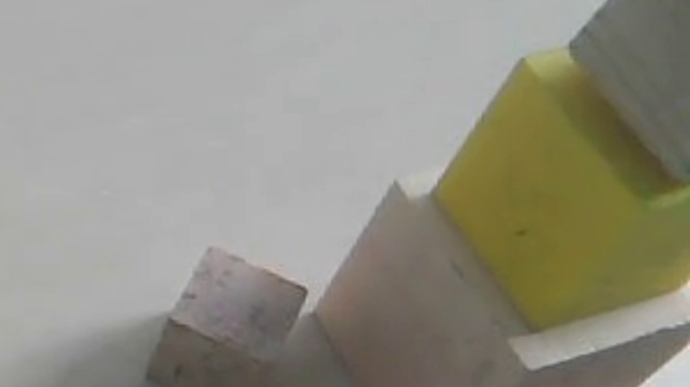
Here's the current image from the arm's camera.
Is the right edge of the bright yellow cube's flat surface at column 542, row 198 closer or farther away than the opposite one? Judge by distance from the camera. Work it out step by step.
Normal (right, down, forward): x=-0.80, y=0.20, z=-0.57
Result: Closer
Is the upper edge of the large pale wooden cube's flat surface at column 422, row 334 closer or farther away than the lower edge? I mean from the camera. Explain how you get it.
Normal (right, down, forward): x=-0.81, y=0.19, z=-0.55
Result: Closer
